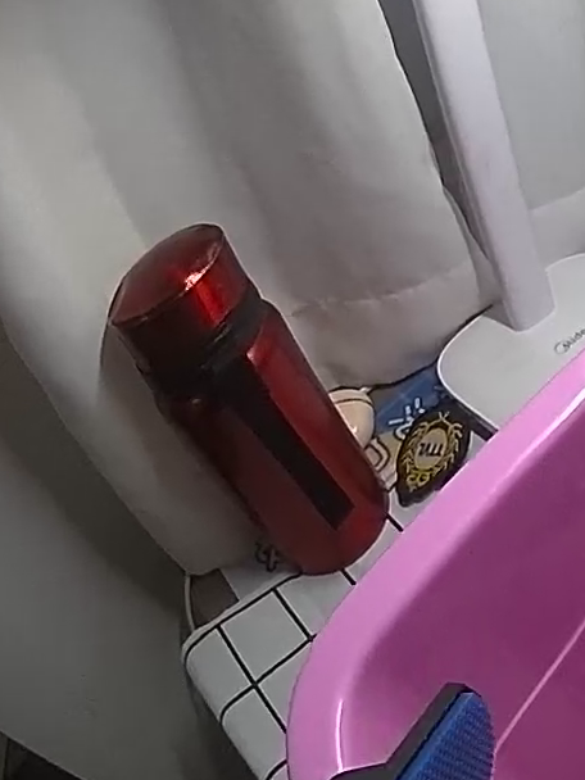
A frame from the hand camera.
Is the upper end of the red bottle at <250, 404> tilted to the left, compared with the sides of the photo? Yes
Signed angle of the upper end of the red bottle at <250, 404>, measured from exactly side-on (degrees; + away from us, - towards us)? -28
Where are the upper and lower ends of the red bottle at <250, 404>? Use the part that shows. <156, 243> and <358, 557>
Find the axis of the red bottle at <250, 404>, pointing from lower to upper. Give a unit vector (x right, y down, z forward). (-0.49, -0.74, -0.47)
